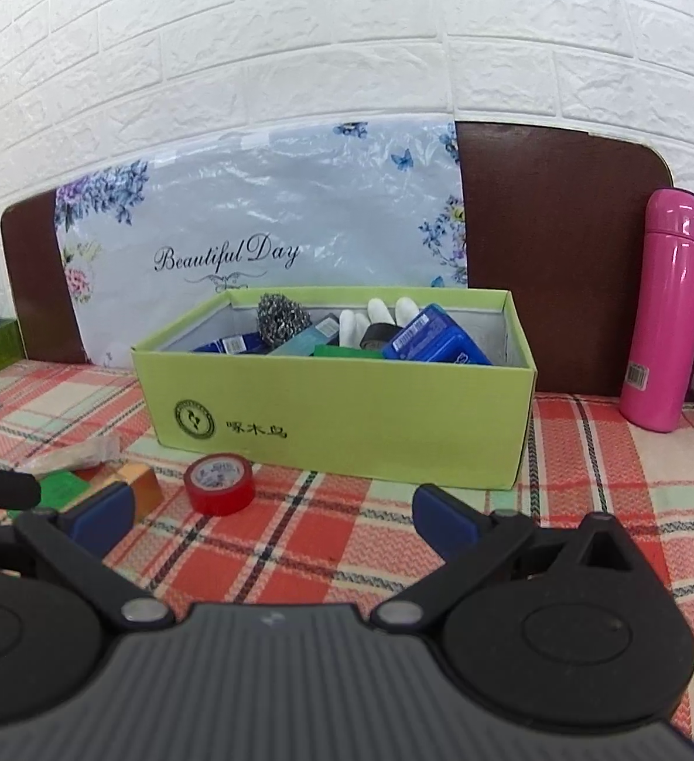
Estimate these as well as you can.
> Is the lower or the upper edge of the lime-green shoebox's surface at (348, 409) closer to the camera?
the upper edge
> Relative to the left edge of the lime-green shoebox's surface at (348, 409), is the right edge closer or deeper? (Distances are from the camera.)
closer
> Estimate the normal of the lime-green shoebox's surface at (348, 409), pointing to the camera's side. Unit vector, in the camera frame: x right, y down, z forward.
[-0.25, 0.48, -0.84]
